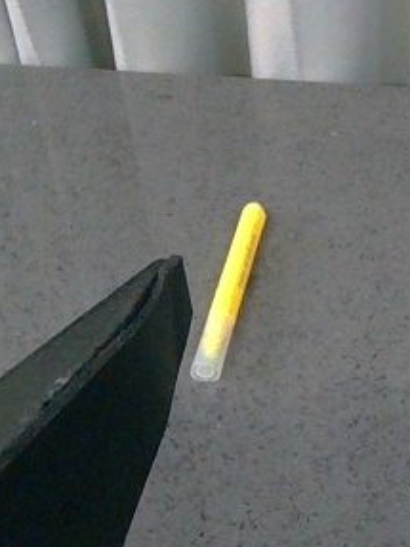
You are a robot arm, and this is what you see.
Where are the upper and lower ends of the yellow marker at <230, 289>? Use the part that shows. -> <258, 203> and <201, 381>
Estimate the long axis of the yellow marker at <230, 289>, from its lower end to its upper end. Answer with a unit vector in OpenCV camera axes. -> x=0.24, y=-0.70, z=0.67
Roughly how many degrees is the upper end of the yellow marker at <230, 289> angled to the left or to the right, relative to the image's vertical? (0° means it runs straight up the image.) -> 18 degrees right
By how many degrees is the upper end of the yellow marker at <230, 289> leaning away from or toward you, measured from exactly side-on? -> 42 degrees away
